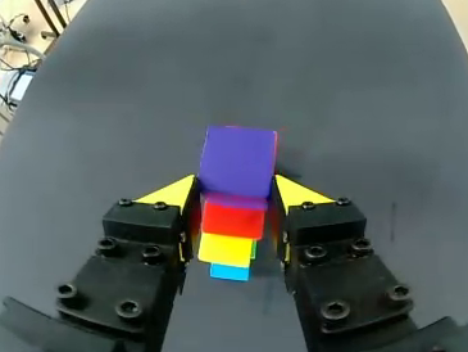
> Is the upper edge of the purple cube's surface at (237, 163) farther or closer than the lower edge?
Farther.
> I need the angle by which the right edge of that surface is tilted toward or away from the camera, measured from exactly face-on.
3 degrees toward.
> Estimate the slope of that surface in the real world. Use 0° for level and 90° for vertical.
2 degrees.
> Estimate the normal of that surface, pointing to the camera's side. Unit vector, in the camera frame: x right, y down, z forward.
[-0.07, -0.25, -0.97]
